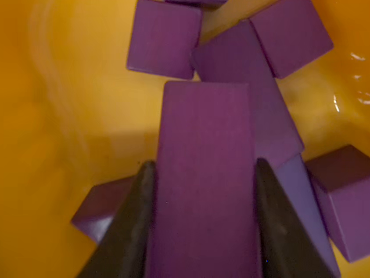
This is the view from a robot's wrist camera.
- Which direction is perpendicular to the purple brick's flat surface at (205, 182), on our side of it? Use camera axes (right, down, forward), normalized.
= x=-0.07, y=-0.22, z=-0.97
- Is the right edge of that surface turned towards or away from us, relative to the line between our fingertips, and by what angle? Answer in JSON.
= {"direction": "towards", "degrees": 1}
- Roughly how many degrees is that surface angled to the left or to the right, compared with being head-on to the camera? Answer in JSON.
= {"direction": "none", "degrees": 0}
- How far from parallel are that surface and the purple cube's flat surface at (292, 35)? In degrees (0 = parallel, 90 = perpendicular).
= 32°
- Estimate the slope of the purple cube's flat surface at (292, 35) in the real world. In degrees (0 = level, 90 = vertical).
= 2°
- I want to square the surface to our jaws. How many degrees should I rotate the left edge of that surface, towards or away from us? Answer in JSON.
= {"turn": "away", "degrees": 1}
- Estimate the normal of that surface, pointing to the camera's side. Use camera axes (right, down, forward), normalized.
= x=-0.03, y=0.33, z=-0.94
